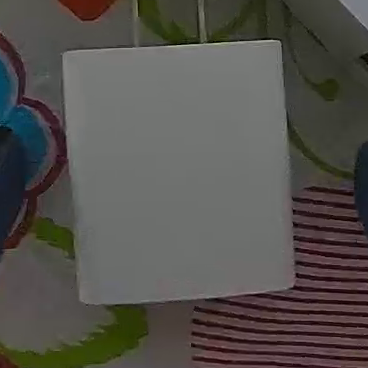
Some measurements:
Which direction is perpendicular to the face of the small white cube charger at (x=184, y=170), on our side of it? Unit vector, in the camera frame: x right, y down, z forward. [0.04, 0.11, -0.99]
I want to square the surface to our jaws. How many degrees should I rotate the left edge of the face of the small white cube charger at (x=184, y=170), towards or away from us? Turn it 2 deg away from us.
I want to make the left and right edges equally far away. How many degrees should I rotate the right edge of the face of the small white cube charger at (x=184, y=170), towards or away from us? Turn it 2 deg towards us.
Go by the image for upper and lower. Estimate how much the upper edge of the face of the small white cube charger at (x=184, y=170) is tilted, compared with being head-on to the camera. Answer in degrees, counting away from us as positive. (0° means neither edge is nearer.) -5
